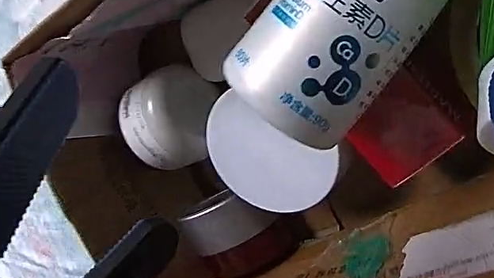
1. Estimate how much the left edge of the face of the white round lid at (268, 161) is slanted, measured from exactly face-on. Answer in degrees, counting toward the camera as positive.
-30
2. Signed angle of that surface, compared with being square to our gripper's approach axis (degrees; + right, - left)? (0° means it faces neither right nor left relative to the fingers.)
-28
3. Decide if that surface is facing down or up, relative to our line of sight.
down
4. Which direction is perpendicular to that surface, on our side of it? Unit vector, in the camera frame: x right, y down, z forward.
[-0.50, 0.35, -0.79]
